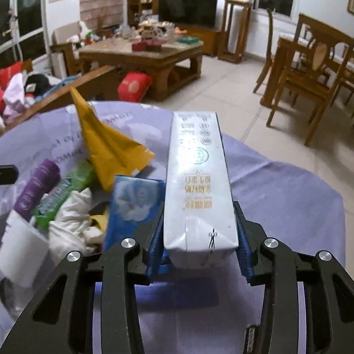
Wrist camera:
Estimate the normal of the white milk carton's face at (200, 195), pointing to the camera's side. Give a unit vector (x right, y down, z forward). (-0.03, -0.60, -0.80)
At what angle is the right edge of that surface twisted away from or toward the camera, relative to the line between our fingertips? away by 3°
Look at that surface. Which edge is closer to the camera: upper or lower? lower
